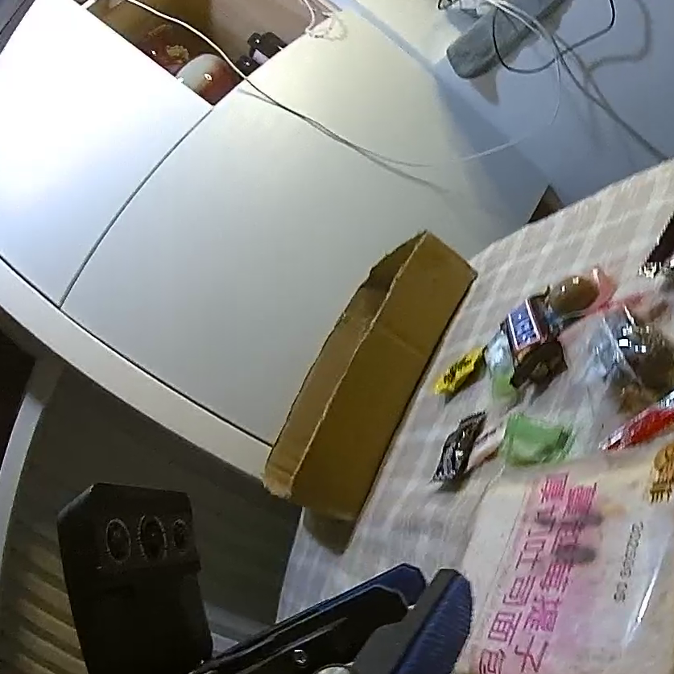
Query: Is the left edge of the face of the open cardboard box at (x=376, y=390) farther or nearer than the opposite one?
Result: Nearer
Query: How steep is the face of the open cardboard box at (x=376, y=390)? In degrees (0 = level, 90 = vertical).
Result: 84°
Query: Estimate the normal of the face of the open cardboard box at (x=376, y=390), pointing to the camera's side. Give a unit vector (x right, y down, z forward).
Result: x=0.36, y=-0.10, z=-0.93
